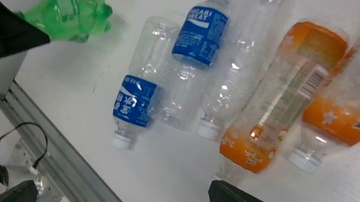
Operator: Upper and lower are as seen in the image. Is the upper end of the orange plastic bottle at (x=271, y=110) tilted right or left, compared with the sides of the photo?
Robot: right
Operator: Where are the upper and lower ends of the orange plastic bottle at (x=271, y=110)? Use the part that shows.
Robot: (x=330, y=27) and (x=222, y=180)
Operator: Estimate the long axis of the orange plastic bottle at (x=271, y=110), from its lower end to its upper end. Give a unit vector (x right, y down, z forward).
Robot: [0.53, -0.85, 0.00]
